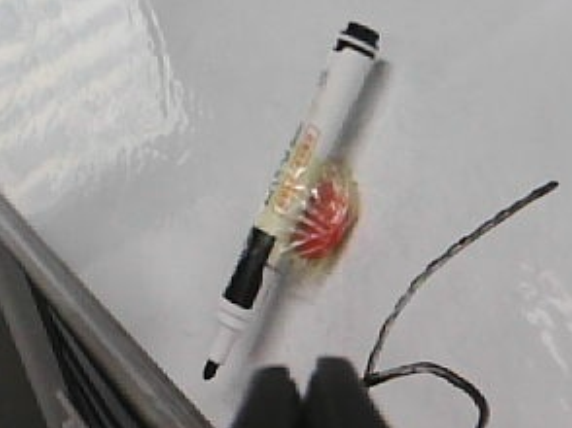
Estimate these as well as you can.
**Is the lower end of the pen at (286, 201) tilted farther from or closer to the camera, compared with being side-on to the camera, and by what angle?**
4 degrees farther

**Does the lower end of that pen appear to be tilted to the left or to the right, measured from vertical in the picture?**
left

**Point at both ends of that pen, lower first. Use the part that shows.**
(205, 378) and (365, 26)

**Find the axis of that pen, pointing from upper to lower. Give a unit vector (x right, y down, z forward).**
x=-0.41, y=0.91, z=0.07

